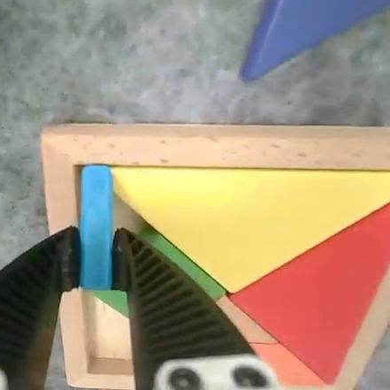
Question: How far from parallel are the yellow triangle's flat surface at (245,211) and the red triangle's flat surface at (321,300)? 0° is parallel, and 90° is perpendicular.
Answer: 1 deg.

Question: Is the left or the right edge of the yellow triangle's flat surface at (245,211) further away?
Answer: Right.

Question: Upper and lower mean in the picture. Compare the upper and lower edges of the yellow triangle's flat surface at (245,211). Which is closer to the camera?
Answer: Upper.

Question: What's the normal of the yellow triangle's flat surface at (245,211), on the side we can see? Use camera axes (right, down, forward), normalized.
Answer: x=0.12, y=0.54, z=-0.83

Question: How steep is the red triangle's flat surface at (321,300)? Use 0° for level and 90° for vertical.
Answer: 0 deg.

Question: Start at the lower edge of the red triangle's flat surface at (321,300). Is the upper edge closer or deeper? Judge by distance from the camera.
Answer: Closer.

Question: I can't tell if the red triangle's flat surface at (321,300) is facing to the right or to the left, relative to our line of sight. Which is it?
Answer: Right.

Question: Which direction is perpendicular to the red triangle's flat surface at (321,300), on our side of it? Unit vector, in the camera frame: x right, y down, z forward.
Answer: x=0.13, y=0.56, z=-0.82

